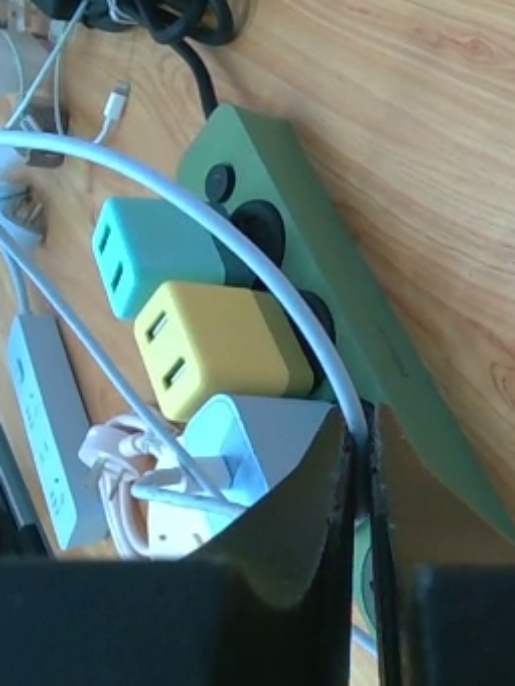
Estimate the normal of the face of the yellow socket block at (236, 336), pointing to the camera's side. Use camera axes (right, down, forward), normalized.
x=0.30, y=-0.61, z=-0.73
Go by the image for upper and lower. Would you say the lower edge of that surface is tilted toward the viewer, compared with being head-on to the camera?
yes
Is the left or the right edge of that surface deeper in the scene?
the right edge
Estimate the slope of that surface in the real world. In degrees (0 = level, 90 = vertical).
84°
